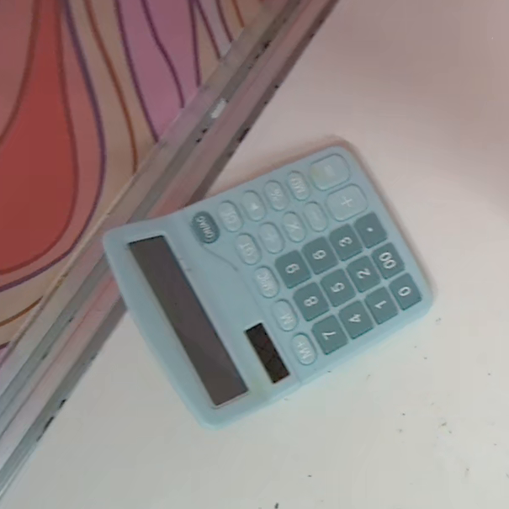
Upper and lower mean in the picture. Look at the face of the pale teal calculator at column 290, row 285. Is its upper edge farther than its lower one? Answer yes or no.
yes
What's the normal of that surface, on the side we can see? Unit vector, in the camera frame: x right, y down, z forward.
x=-0.12, y=-0.31, z=-0.94
